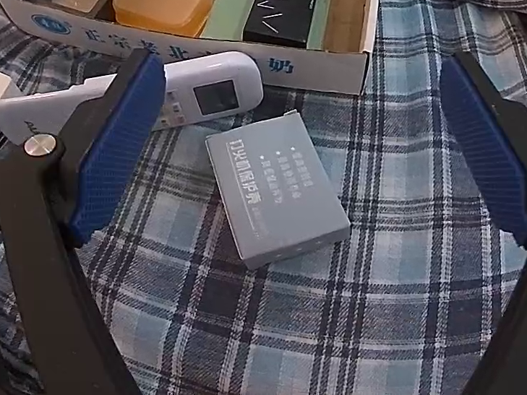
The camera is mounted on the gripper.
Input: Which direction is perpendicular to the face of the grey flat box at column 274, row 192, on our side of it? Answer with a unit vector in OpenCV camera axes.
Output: [-0.09, -0.32, -0.94]
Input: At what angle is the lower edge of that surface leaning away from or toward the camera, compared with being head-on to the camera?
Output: toward by 19 deg
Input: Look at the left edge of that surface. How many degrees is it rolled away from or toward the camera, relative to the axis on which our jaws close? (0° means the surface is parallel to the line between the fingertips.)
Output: away by 2 deg
